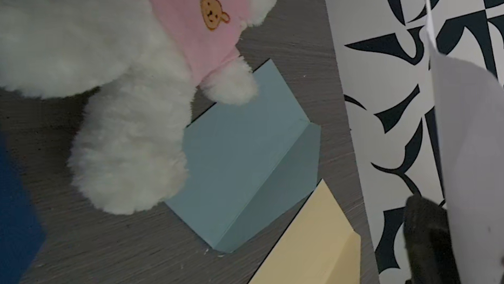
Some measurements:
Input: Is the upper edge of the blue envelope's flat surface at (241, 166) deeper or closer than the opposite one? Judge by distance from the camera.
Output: deeper
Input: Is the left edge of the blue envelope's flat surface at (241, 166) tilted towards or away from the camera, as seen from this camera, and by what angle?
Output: towards the camera by 45°
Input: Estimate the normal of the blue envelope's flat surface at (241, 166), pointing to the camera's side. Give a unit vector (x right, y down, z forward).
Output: (0.71, -0.17, -0.69)
